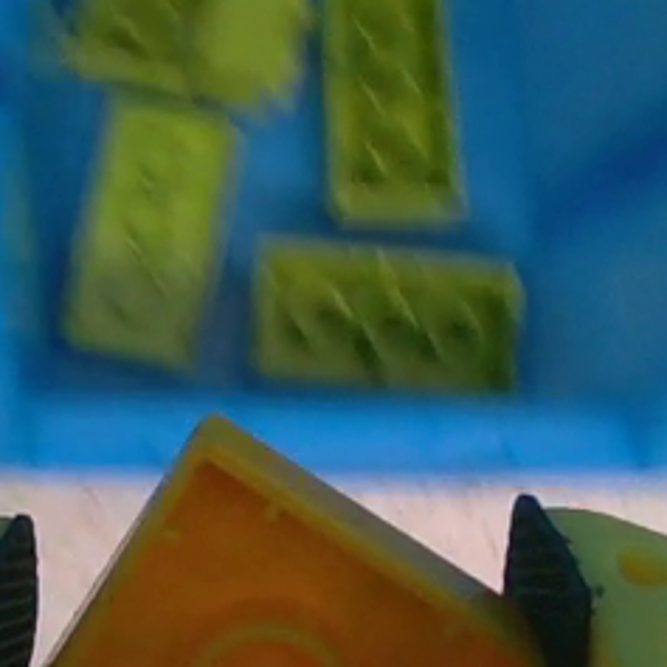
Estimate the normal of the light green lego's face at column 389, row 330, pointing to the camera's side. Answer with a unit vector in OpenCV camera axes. (0.11, -0.05, -0.99)
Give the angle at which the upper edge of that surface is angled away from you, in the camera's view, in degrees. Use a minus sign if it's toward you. 3
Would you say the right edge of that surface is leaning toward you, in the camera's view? No
